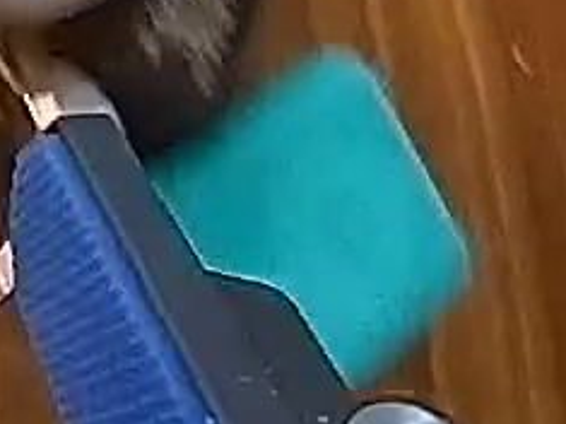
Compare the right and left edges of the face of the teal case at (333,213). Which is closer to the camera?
Left.
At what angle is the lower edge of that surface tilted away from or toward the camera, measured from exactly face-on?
16 degrees toward.
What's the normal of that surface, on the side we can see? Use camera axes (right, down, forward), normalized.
[0.58, -0.22, -0.78]
